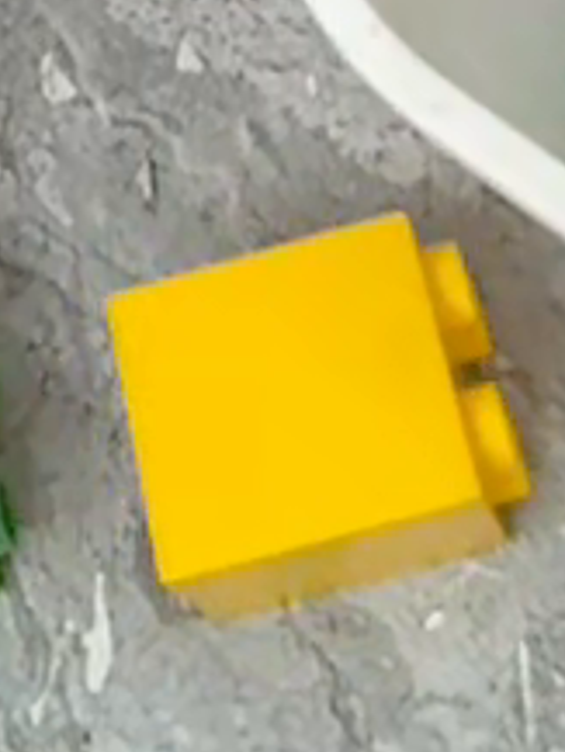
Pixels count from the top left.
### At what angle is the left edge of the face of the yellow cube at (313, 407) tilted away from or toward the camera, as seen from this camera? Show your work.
Normal (right, down, forward): (-0.18, -0.20, -0.96)
Result: 10° away from the camera

